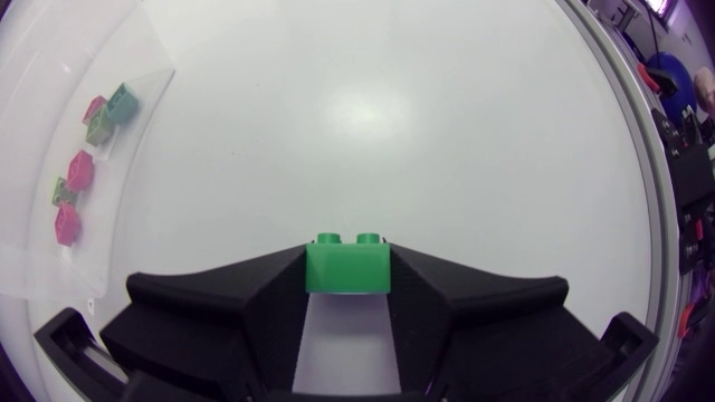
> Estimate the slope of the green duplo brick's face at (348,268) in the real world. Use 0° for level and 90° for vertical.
7 deg
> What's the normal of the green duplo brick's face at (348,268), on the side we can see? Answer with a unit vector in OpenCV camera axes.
[0.02, -0.18, -0.98]
